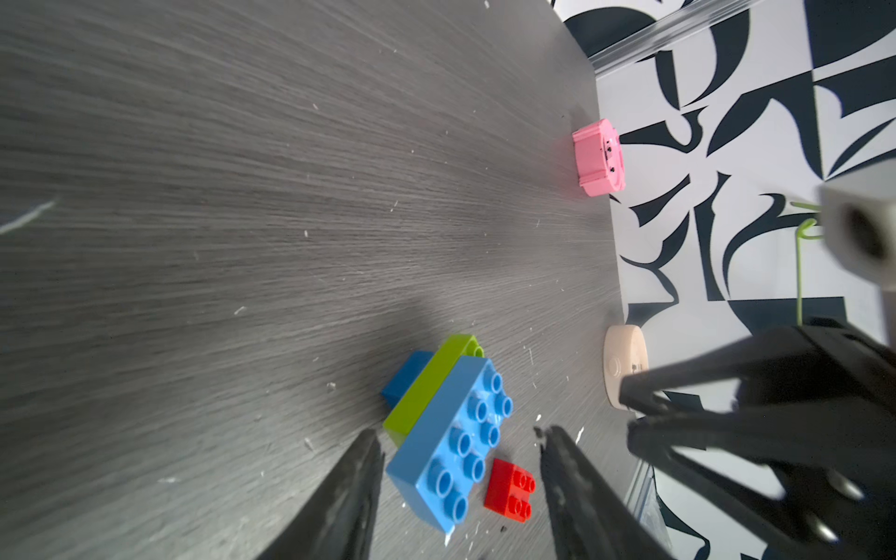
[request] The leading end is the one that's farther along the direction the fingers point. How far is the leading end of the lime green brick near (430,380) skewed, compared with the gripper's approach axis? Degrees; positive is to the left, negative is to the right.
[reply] -33
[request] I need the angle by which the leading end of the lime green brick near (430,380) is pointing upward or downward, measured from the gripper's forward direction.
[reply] up by 12°
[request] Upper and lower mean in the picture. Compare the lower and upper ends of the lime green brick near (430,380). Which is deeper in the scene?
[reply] upper
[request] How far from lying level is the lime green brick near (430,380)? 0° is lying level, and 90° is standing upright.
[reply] 3°
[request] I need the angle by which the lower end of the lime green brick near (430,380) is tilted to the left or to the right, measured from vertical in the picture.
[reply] left by 37°
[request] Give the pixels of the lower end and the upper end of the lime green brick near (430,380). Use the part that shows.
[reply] (388,437) and (467,330)
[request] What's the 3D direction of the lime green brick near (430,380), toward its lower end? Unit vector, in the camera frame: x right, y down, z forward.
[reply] x=-0.55, y=0.55, z=-0.63
